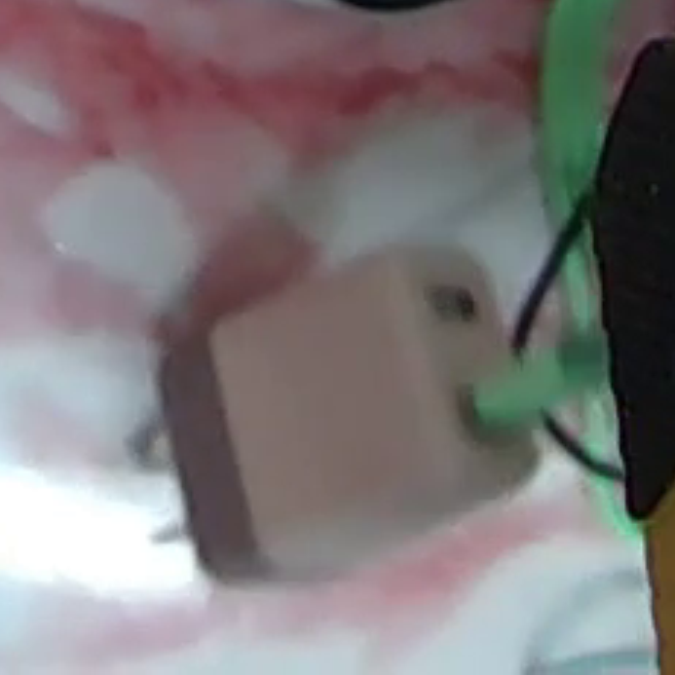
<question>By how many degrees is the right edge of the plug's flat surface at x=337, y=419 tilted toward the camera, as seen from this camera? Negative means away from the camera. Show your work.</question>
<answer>Normal (right, down, forward): [-0.43, -0.09, -0.90]
Result: 25</answer>
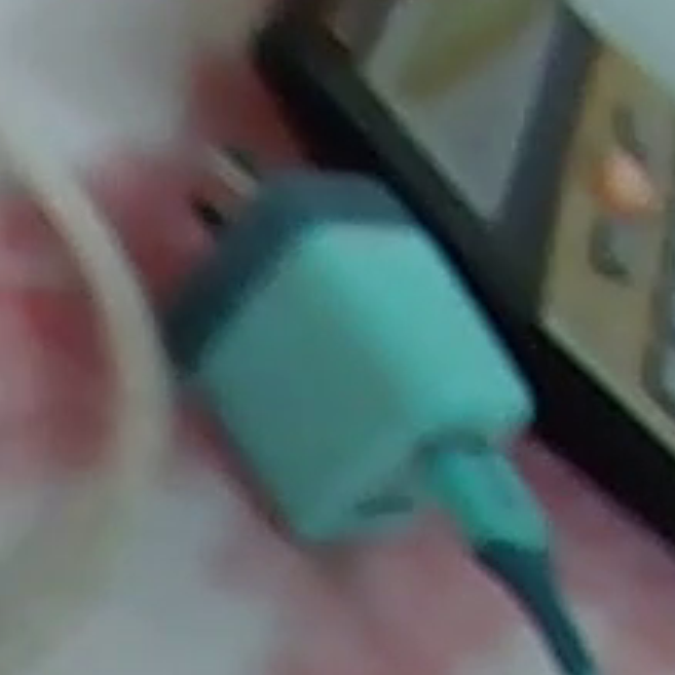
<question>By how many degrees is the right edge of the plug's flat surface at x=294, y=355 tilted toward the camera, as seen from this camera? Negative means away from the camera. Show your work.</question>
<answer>Normal (right, down, forward): [-0.73, -0.03, -0.68]
Result: 48</answer>
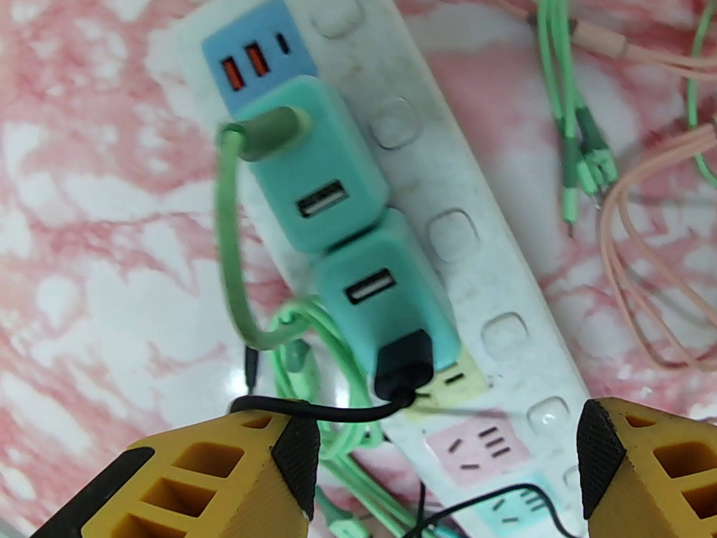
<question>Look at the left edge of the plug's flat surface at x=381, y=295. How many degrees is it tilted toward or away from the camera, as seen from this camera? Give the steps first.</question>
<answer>Normal (right, down, forward): [-0.07, 0.15, -0.99]
Result: 1 degree away from the camera</answer>
